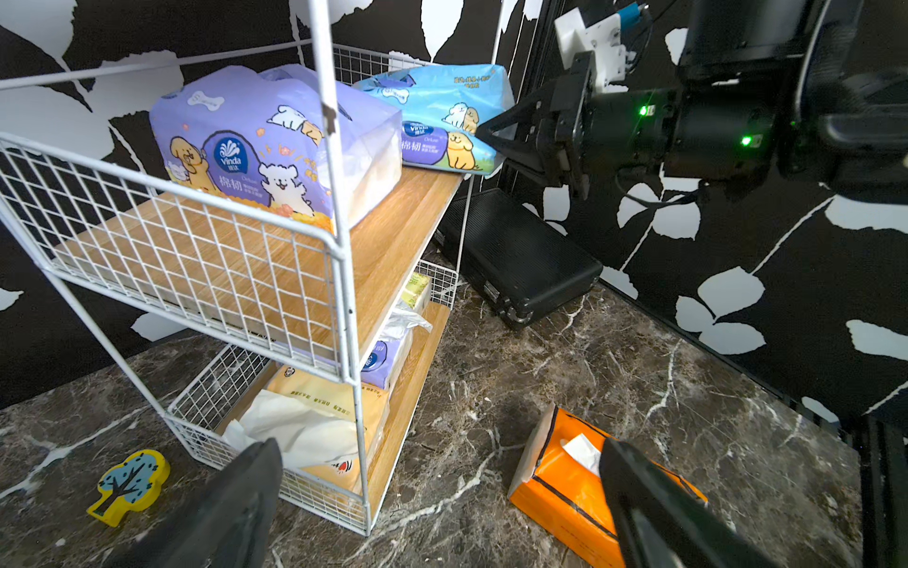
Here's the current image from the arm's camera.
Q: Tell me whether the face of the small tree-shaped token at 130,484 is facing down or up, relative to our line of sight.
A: Up.
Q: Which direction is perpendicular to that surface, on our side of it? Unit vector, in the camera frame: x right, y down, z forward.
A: [0.18, -0.72, -0.67]
